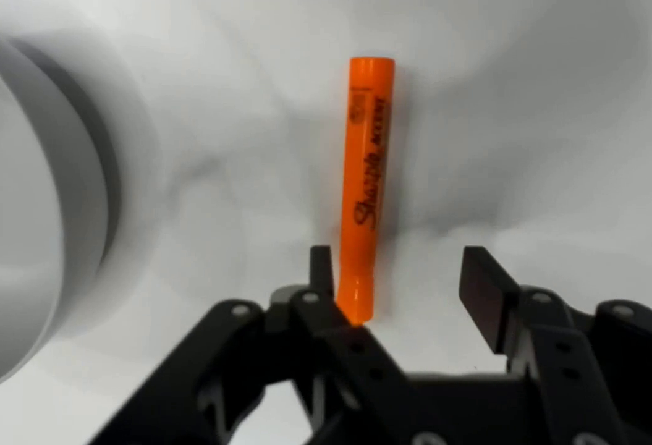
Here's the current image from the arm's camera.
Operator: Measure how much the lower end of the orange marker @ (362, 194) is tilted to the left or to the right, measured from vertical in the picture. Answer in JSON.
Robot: {"direction": "left", "degrees": 4}
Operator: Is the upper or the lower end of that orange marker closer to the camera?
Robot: upper
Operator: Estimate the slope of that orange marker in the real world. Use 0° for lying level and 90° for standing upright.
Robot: 1 deg
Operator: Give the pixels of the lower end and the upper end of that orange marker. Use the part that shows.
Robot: (353, 325) and (372, 57)
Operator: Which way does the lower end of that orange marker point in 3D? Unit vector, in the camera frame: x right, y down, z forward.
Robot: [-0.05, 0.97, 0.25]
